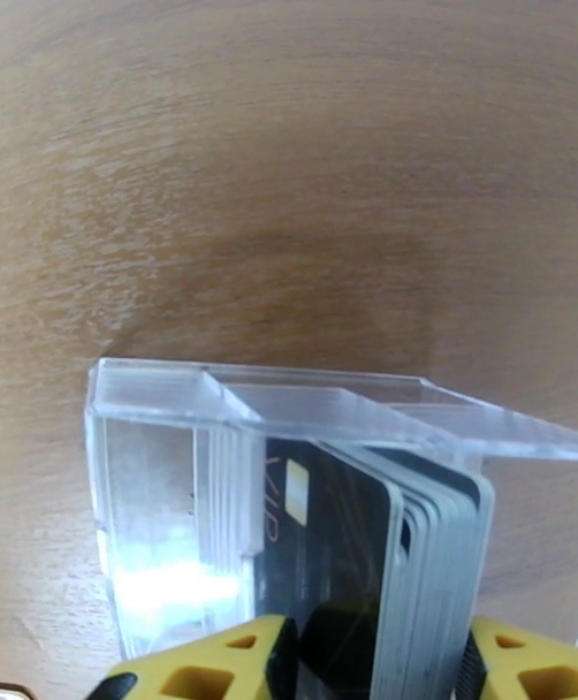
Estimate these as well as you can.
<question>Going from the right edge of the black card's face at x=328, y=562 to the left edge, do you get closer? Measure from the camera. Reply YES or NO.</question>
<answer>NO</answer>
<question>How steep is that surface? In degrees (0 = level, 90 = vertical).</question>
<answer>67°</answer>
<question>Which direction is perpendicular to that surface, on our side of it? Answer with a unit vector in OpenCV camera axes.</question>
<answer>[-0.90, -0.12, -0.42]</answer>
